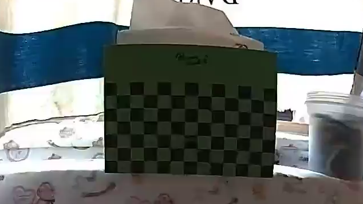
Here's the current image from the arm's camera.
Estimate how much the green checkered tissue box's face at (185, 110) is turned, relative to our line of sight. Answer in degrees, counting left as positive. -4
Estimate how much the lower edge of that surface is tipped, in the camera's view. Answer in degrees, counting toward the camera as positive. 1
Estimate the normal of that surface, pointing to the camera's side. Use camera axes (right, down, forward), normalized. x=0.05, y=-0.04, z=-1.00
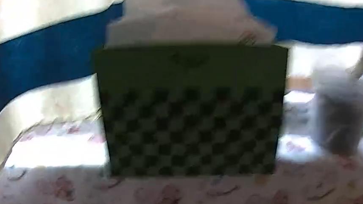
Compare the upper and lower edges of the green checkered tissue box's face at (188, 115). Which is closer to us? upper
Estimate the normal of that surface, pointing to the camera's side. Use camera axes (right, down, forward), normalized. x=-0.01, y=0.32, z=-0.95
